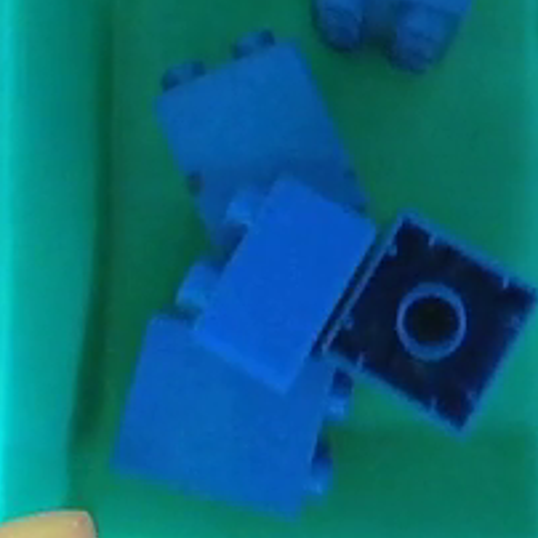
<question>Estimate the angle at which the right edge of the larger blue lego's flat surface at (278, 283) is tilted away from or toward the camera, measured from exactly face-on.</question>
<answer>Toward the camera by 3°.</answer>
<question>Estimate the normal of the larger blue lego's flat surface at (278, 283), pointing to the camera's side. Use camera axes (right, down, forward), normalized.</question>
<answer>[-0.06, -0.01, -1.00]</answer>
